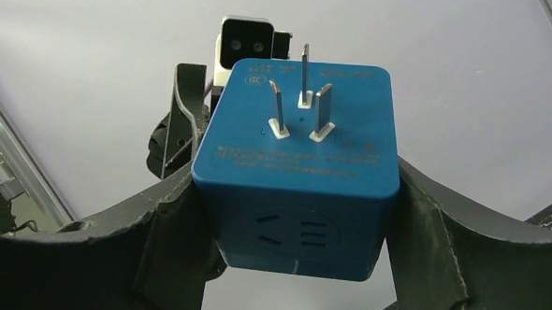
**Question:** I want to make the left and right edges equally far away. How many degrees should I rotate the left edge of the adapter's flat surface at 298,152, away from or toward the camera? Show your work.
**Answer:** Normal (right, down, forward): [-0.06, -0.64, -0.77]
Result: Turn it toward the camera by 1 degree

